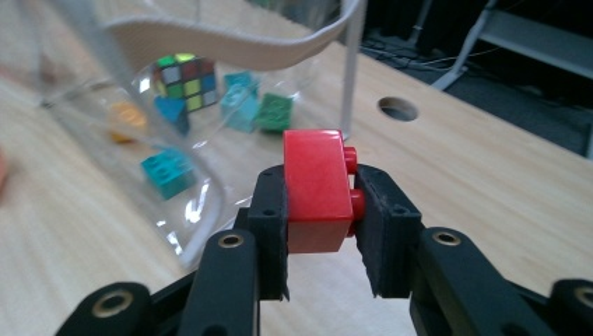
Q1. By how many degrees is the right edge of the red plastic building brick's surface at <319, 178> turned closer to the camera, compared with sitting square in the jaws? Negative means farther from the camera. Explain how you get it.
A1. Normal (right, down, forward): (-0.02, -0.52, -0.86)
Line between the fingertips: (1.00, 0.01, 0.01)
Result: 2

